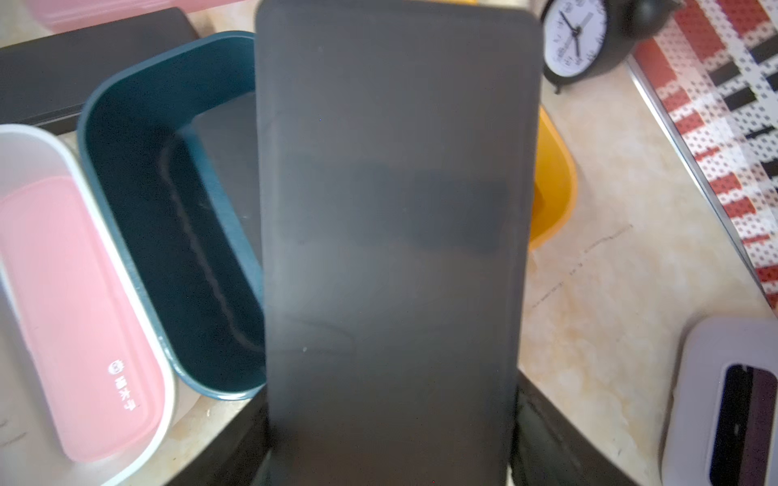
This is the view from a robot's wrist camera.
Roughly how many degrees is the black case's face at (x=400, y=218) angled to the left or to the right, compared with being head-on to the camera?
6 deg to the right
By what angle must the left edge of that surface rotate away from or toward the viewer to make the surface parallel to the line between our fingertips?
turn it 4 deg away from the viewer
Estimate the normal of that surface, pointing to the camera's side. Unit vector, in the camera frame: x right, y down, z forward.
x=0.06, y=0.13, z=-0.99
